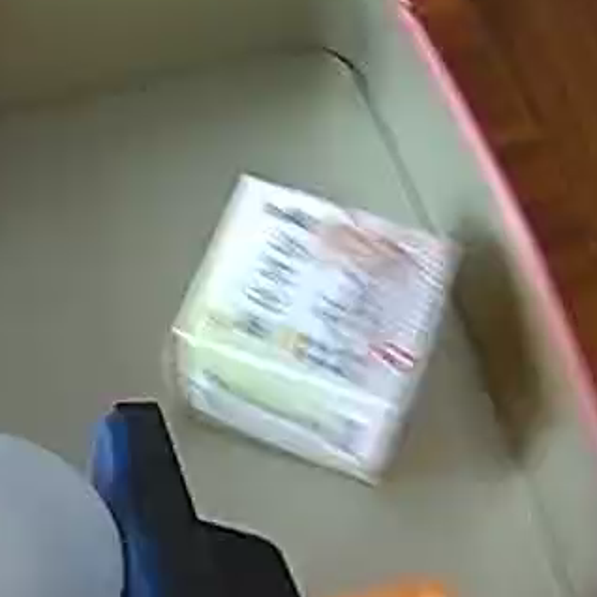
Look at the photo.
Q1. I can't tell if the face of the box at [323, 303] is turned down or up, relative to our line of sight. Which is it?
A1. up

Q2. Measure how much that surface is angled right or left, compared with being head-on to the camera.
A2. 2° right

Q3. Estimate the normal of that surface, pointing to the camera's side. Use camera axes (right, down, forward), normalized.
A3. (0.01, -0.47, -0.88)

